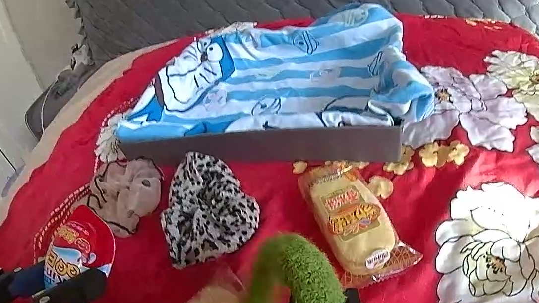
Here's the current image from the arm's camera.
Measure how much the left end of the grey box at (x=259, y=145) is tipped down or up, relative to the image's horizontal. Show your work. Ends: left (x=120, y=155); right (x=401, y=146)
Result: down by 2°
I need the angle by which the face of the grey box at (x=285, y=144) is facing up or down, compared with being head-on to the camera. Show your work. Normal (right, down, forward): [-0.25, 0.66, -0.70]
Result: down by 41°
